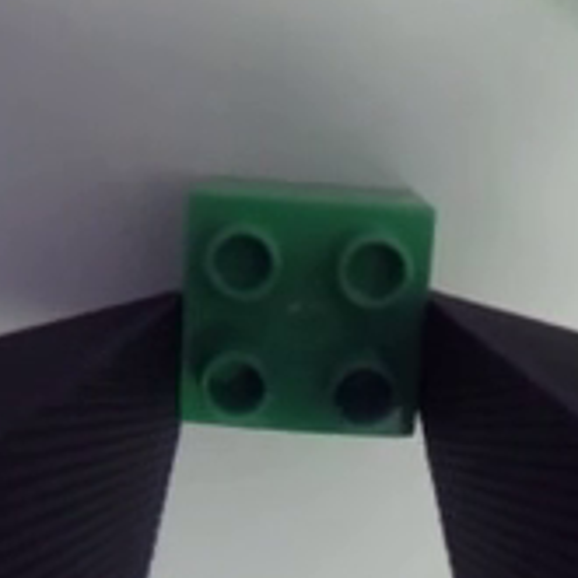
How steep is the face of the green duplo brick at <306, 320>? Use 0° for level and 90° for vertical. 1 degree.
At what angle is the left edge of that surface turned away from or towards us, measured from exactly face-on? 1 degree away.
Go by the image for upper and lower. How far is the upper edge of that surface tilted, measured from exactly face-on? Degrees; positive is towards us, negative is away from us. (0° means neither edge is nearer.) 16
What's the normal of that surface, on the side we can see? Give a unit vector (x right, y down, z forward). [-0.04, 0.23, -0.97]
